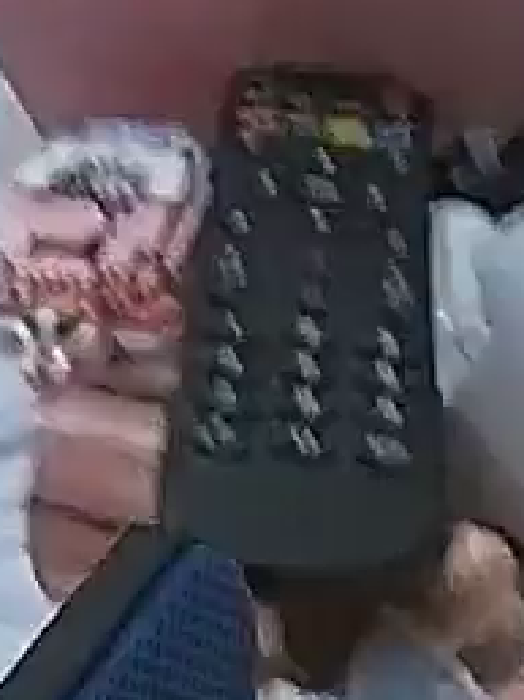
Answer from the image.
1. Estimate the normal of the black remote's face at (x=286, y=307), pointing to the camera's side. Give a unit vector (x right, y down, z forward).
x=0.04, y=-0.79, z=-0.61
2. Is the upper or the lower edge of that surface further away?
upper
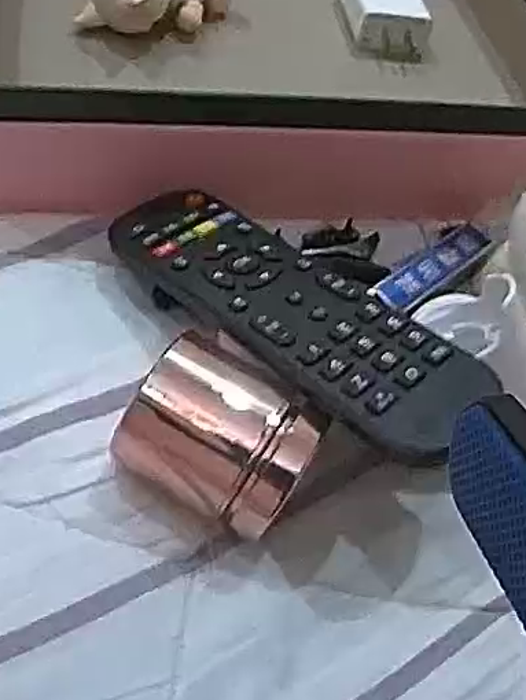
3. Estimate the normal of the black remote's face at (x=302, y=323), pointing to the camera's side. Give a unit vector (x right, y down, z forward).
x=0.02, y=-0.72, z=-0.70
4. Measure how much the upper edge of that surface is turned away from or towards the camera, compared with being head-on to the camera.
away by 48°
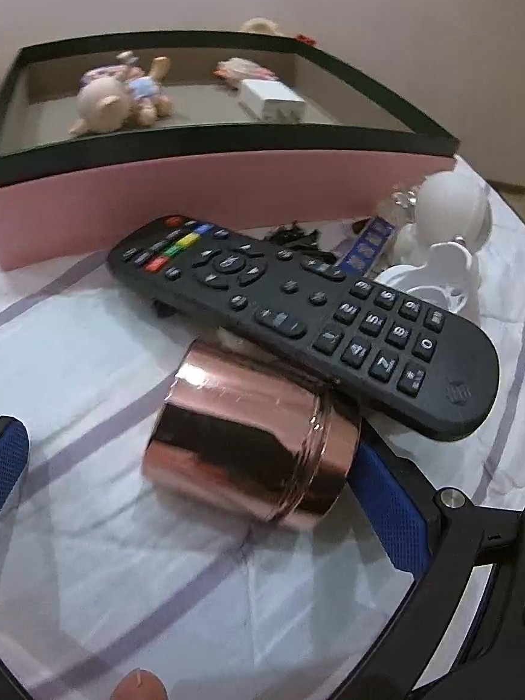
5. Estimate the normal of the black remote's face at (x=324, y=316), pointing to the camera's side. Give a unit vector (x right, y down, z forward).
x=-0.01, y=-0.63, z=-0.78
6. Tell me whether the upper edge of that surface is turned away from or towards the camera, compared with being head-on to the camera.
away
